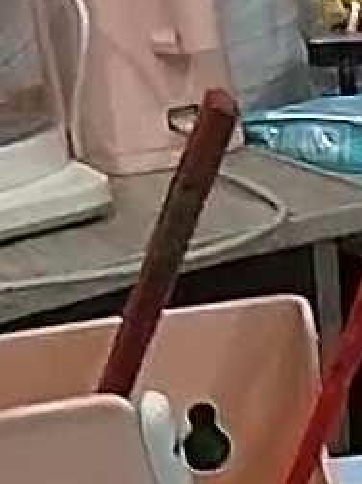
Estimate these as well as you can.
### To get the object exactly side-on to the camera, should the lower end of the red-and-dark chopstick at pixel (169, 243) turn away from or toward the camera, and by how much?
turn it 12° toward the camera

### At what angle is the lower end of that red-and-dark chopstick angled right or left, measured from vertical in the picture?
21° left

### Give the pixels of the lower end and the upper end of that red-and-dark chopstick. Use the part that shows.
(113, 395) and (227, 92)

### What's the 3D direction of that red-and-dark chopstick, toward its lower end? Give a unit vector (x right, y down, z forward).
x=-0.34, y=0.92, z=0.19

